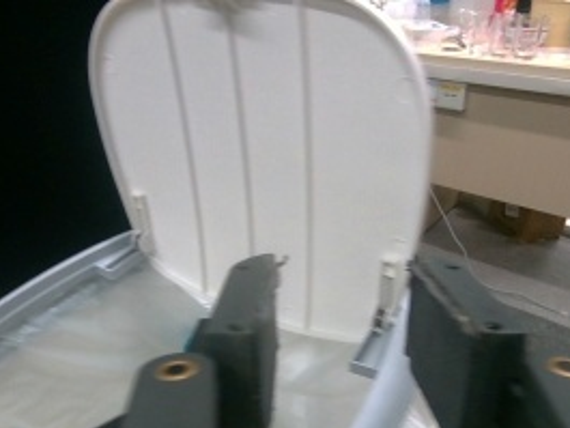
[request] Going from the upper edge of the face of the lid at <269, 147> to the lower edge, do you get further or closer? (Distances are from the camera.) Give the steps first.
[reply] Normal (right, down, forward): [-0.52, 0.40, -0.76]
Result: Further.
